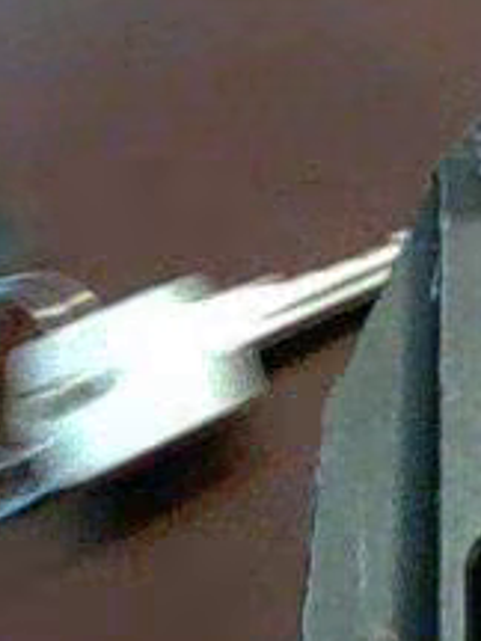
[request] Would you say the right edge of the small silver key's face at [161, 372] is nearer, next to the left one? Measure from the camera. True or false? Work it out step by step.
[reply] Normal (right, down, forward): [-0.21, -0.66, -0.72]
Result: true
